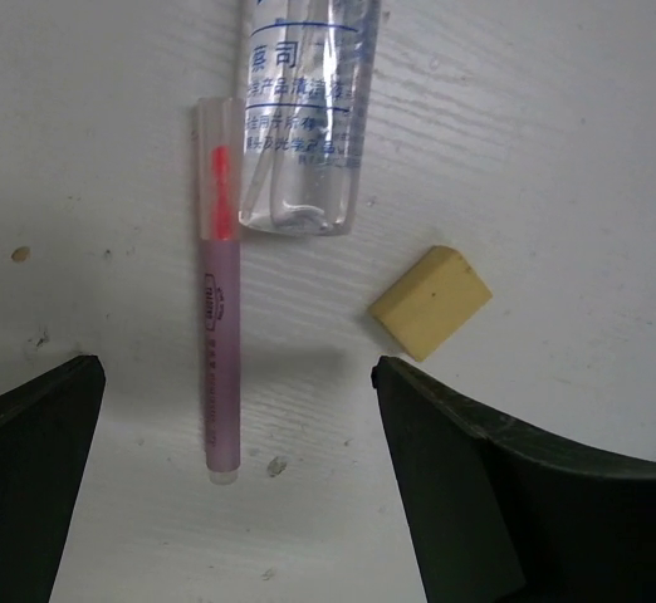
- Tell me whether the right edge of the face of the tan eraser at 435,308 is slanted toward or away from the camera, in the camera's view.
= away
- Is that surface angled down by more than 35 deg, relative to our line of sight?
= nope
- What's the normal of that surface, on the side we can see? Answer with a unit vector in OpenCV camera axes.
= (0.27, 0.24, -0.93)
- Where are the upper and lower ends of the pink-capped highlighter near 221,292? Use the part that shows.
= 217,98 and 225,483
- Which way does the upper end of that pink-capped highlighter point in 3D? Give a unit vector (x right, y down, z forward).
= (0.04, -0.96, -0.29)
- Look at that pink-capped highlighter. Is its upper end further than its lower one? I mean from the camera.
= nope
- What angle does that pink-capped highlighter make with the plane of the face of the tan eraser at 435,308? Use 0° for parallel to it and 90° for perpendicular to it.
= 3 deg
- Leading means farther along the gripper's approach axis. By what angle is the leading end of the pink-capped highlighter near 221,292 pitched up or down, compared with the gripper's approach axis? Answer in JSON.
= {"direction": "up", "degrees": 57}
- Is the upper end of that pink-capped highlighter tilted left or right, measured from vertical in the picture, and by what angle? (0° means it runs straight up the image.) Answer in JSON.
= {"direction": "left", "degrees": 1}
